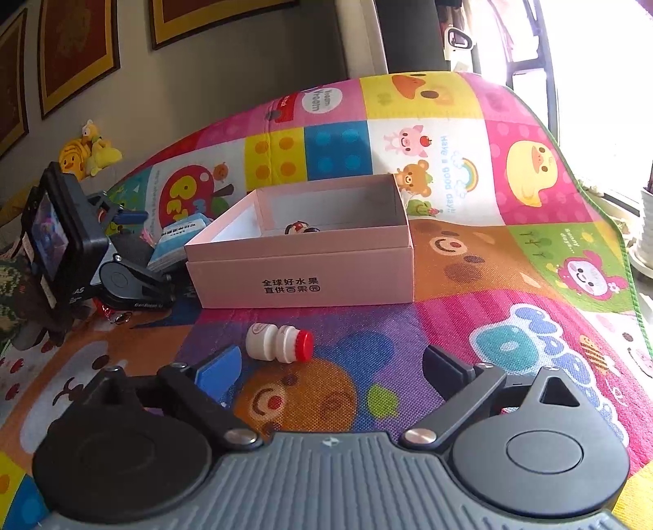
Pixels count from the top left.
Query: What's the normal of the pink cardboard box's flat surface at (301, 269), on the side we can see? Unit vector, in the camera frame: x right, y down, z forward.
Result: x=-0.15, y=0.43, z=-0.89
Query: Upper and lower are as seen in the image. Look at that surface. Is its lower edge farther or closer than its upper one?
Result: farther
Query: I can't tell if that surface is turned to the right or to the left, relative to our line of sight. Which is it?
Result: left
